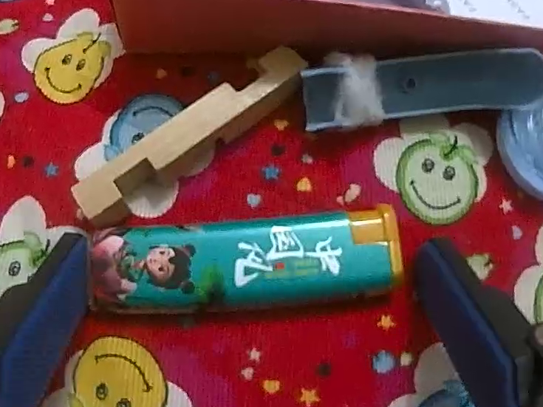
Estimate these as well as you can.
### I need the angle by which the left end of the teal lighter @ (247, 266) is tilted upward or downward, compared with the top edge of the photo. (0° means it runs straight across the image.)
5 degrees down.

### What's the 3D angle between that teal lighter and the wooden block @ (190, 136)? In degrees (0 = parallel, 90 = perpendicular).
31 degrees.

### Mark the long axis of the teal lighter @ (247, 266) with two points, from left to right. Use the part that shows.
(93, 273) and (400, 247)

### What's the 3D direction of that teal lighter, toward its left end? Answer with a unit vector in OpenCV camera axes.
x=-0.99, y=0.09, z=-0.05

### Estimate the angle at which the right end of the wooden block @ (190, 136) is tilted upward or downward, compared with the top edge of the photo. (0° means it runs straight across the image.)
32 degrees up.

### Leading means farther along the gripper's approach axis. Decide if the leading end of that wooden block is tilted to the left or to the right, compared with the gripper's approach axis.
Right.

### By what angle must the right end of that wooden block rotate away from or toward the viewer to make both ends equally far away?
Turn it 10 degrees toward the viewer.

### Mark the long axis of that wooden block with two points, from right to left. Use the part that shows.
(306, 64) and (75, 208)

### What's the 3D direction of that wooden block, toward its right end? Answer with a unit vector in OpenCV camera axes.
x=0.80, y=-0.56, z=0.23

